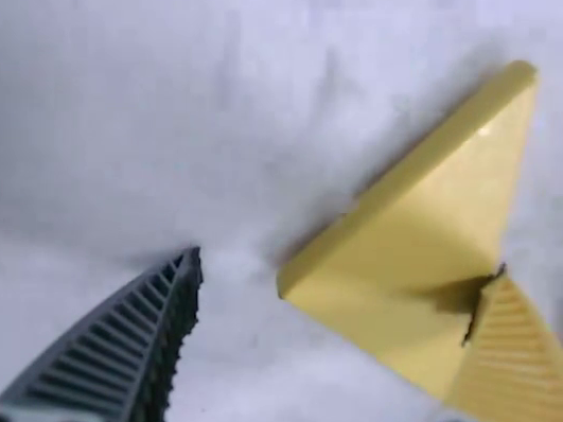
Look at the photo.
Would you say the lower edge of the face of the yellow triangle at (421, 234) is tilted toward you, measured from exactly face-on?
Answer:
No.
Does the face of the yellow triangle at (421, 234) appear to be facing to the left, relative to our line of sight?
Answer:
No.
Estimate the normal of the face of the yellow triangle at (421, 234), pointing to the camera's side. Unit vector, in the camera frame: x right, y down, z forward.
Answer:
(0.15, 0.53, -0.84)
